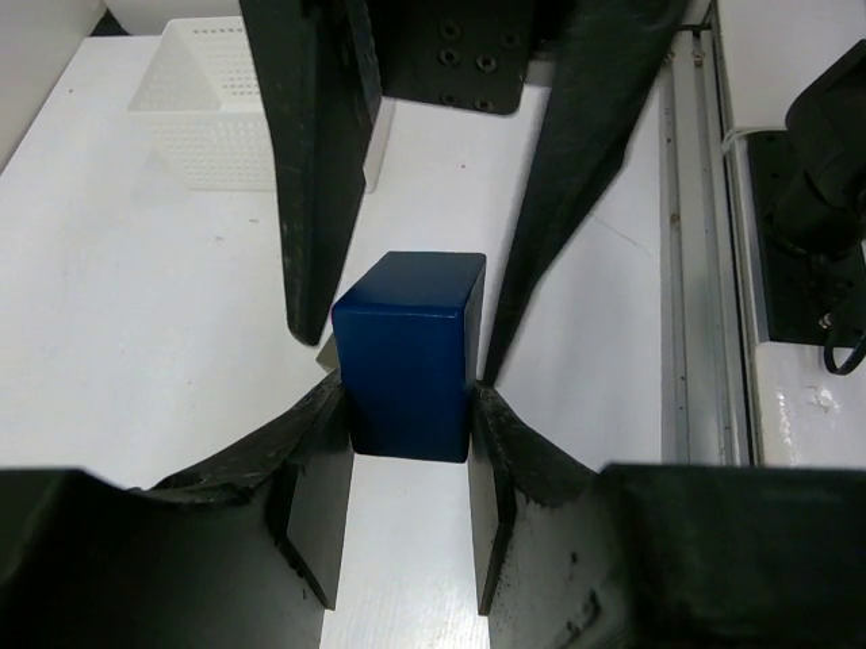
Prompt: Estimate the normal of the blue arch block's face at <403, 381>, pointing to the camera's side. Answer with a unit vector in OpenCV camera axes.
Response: (-0.23, 0.43, -0.87)

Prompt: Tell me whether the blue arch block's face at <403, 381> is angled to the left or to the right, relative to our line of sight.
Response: To the left.

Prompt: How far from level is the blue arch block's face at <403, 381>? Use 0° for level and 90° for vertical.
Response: 51°.

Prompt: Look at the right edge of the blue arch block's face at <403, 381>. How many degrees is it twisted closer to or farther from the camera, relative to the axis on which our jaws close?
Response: Closer to the camera by 13°.

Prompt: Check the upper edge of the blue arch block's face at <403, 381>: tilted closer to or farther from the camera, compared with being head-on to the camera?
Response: Closer to the camera.

